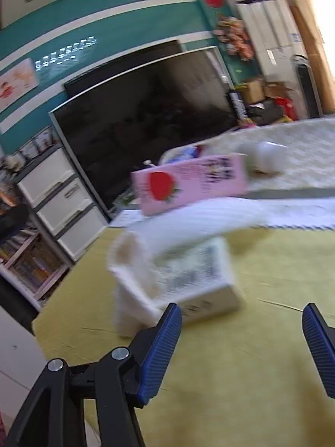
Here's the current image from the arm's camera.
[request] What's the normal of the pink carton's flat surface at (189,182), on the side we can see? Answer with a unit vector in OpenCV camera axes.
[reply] [-0.02, -0.05, -1.00]
